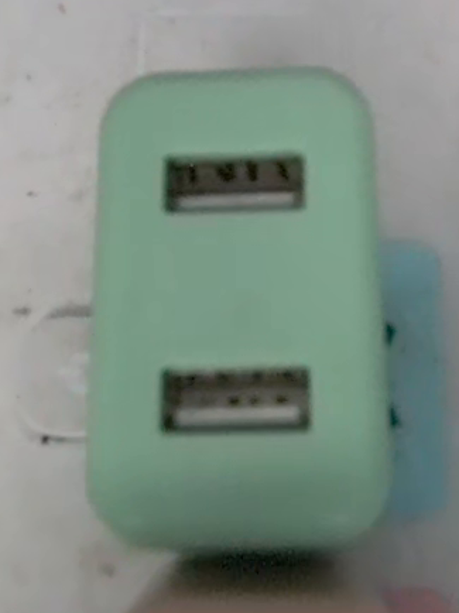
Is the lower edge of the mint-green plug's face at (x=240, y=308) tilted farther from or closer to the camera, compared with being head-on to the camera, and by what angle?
10 deg closer
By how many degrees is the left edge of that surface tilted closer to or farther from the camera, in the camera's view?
2 deg farther
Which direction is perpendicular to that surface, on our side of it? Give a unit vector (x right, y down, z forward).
x=-0.05, y=-0.18, z=-0.98
